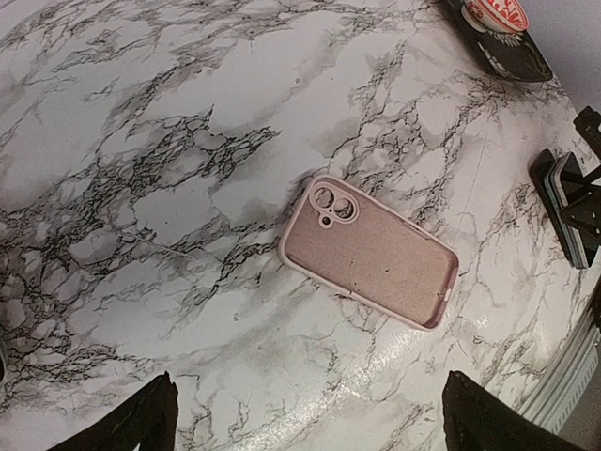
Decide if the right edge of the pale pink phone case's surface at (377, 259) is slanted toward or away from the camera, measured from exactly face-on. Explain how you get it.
Normal (right, down, forward): (0.24, -0.16, -0.96)
Result: Away
